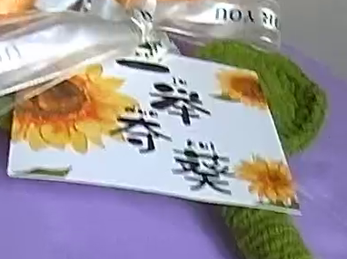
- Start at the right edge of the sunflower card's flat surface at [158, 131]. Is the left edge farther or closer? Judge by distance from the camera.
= Closer.
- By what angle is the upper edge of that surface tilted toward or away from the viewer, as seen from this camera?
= 48 degrees away from the viewer.
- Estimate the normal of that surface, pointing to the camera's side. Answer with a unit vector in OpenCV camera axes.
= (0.26, -0.72, -0.64)
